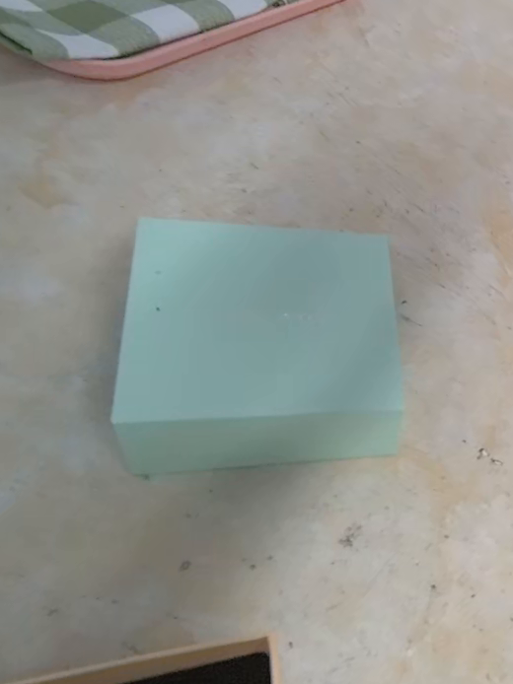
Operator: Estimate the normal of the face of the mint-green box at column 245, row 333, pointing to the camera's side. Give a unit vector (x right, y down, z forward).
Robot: [-0.02, -0.60, -0.80]
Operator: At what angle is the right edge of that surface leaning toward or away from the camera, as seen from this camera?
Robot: 2° toward the camera.
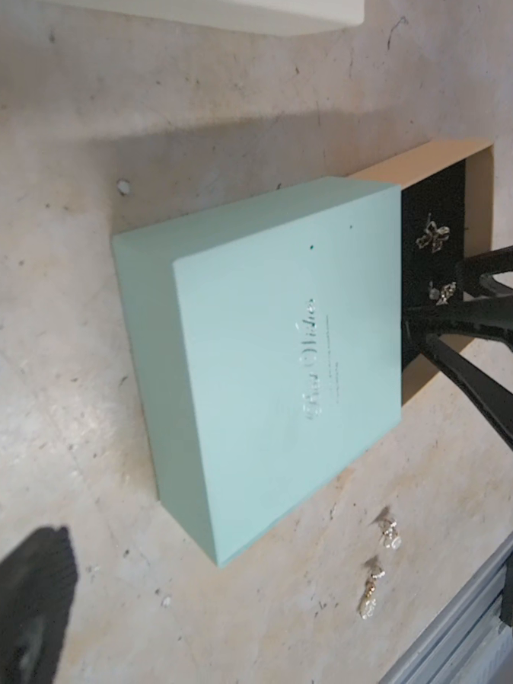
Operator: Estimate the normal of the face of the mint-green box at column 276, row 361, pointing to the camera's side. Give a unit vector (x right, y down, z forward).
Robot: [0.60, 0.30, -0.74]
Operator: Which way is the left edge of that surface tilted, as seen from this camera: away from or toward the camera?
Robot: Toward the camera.
